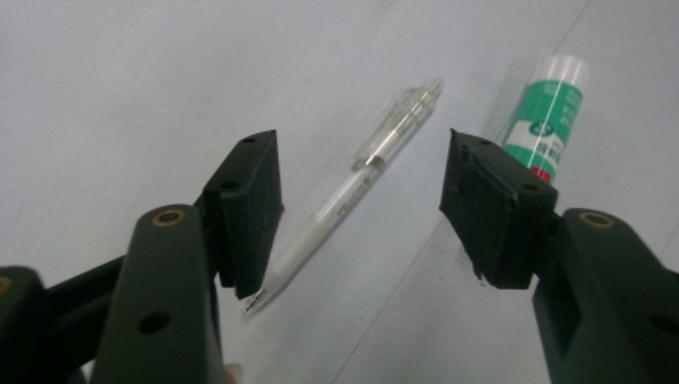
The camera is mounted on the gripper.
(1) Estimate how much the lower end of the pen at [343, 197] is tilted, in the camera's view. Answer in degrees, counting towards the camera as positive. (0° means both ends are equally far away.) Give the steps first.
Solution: Ends: lower [247, 317]; upper [438, 77]
Axis, upper to lower (right, down, forward): x=-0.62, y=0.77, z=-0.16
Result: 11
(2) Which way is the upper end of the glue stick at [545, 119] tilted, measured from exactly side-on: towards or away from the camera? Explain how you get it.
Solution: Ends: upper [567, 56]; lower [525, 175]
Axis, lower to upper (right, down, forward): x=0.42, y=-0.89, z=0.19
Result: away
